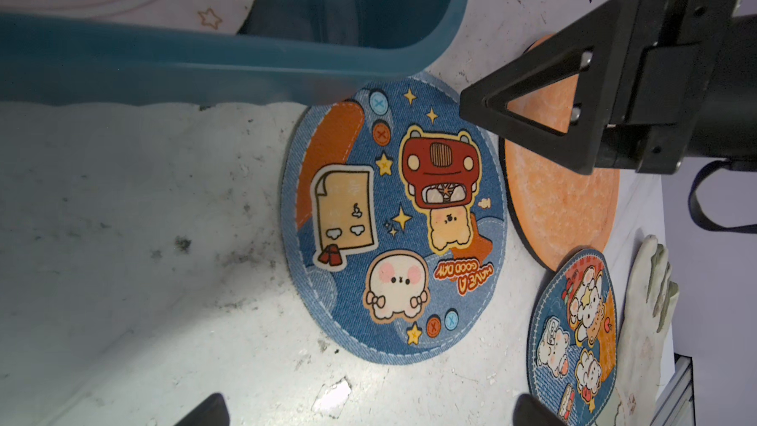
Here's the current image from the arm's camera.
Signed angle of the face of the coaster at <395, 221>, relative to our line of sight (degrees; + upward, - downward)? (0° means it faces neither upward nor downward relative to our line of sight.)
4

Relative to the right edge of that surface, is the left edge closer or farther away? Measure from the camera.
closer

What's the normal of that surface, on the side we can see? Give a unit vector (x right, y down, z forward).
[0.51, -0.09, -0.86]

